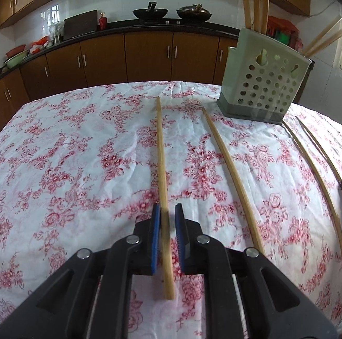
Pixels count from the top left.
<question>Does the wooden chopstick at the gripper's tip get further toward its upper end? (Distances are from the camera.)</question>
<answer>Yes.</answer>
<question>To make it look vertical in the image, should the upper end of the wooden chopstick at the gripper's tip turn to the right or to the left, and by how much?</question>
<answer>Turn it right by 3 degrees.</answer>
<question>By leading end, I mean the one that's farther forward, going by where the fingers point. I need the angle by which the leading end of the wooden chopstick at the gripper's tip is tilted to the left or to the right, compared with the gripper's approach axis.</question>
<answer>Left by 4 degrees.</answer>
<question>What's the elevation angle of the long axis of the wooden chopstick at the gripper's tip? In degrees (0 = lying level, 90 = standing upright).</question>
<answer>2 degrees.</answer>
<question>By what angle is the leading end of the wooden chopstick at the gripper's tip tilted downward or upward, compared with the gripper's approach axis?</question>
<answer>Up by 35 degrees.</answer>
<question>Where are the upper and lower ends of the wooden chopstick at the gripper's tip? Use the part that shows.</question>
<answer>[158, 96] and [170, 299]</answer>
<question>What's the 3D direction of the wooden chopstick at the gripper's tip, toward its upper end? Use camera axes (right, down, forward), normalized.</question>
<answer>x=-0.08, y=-0.77, z=0.64</answer>
